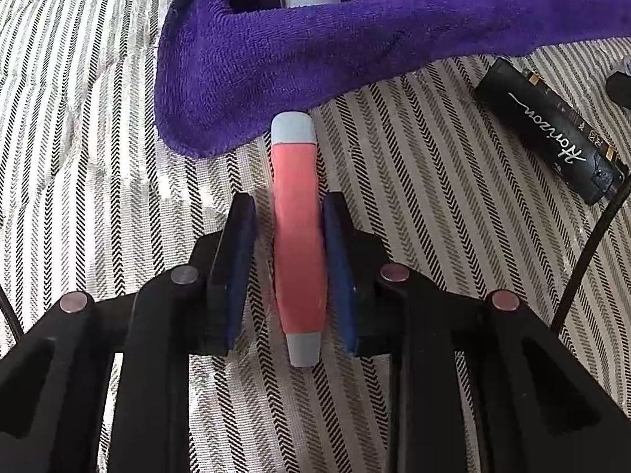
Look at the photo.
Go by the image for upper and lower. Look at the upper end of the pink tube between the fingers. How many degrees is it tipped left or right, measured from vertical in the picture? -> 3 deg left
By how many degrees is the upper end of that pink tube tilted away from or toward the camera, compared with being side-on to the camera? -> 8 deg away from the camera
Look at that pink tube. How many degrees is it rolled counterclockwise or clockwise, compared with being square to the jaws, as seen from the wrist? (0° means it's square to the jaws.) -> 3 deg counterclockwise
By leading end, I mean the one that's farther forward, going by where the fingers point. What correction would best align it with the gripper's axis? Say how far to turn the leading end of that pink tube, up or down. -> Turn it 47 deg down
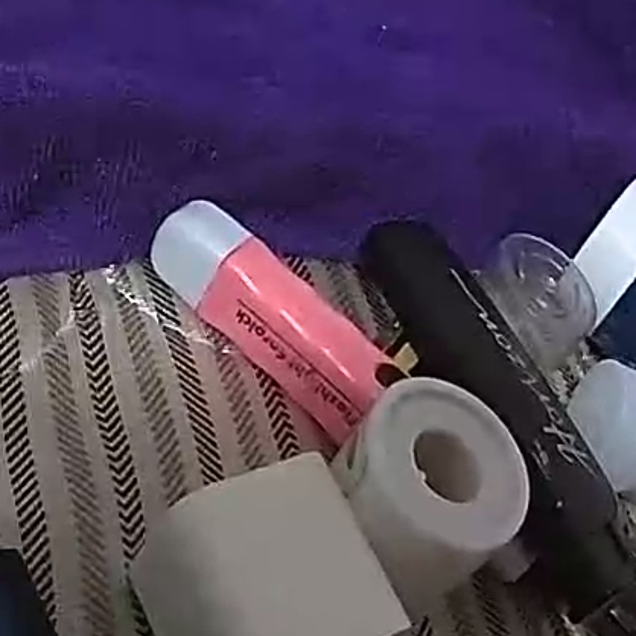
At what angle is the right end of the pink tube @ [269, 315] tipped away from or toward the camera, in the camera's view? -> 7 deg toward the camera
